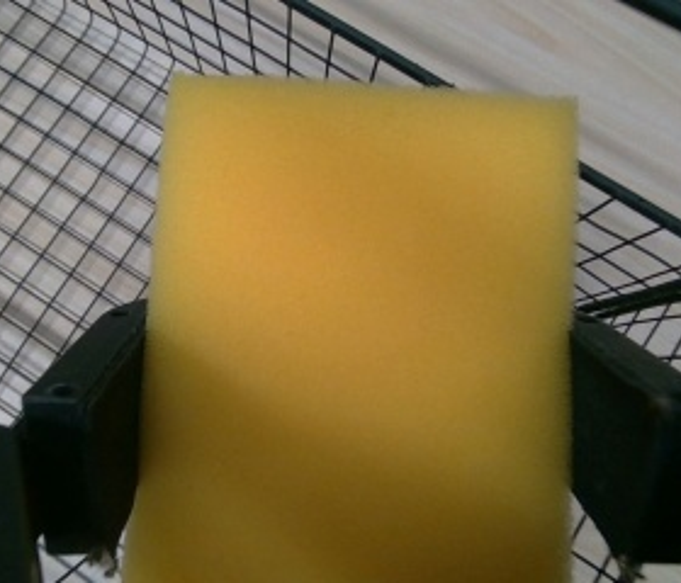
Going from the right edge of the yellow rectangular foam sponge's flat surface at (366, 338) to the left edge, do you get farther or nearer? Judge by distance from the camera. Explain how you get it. Normal (right, down, forward): (0.10, -0.06, -0.99)
Result: Nearer.
